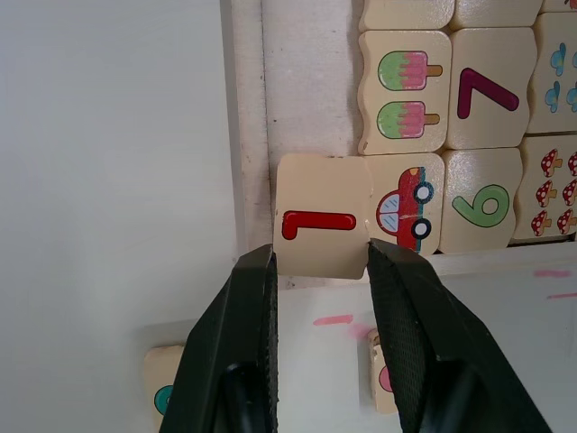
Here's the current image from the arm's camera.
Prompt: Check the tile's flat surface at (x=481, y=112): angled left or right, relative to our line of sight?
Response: Right

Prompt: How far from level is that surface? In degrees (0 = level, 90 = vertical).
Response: 1 degree

